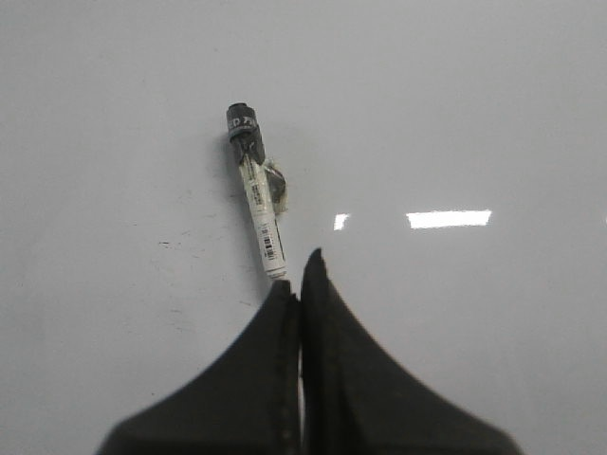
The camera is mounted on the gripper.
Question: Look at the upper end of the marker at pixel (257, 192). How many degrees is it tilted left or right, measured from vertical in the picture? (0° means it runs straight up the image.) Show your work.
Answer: Ends: upper (237, 103); lower (277, 278)
Result: left by 13 deg

